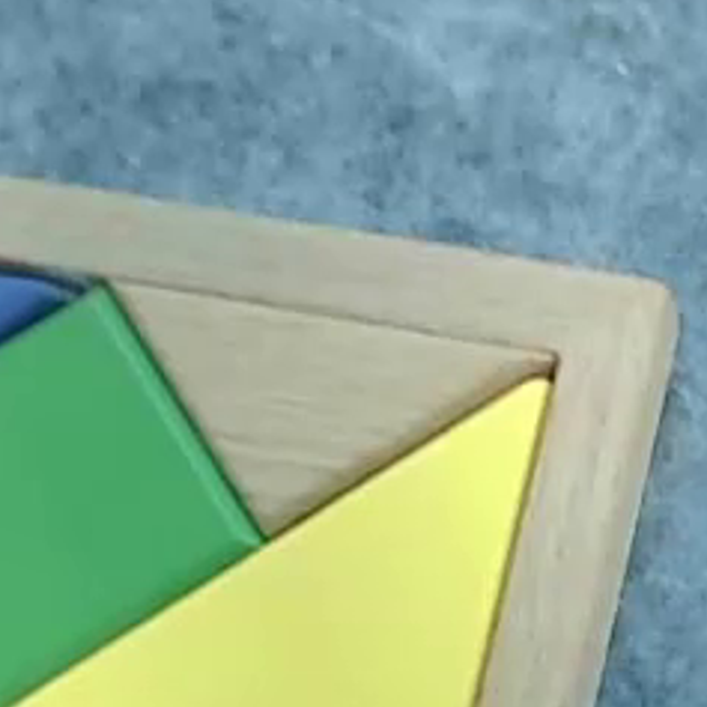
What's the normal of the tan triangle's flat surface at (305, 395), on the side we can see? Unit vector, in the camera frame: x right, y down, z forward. [-0.32, -0.41, -0.85]
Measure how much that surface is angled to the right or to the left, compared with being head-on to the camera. 22 degrees to the left
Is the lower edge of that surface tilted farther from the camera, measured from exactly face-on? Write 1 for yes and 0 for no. 0
